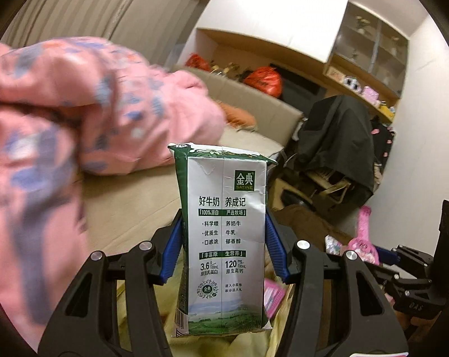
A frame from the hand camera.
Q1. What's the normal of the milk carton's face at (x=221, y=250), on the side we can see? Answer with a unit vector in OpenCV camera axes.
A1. (0.25, -0.20, -0.95)

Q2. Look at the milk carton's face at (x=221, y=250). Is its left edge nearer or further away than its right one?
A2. nearer

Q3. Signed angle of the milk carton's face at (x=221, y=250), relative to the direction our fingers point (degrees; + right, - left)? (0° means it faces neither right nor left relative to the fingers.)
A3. 15

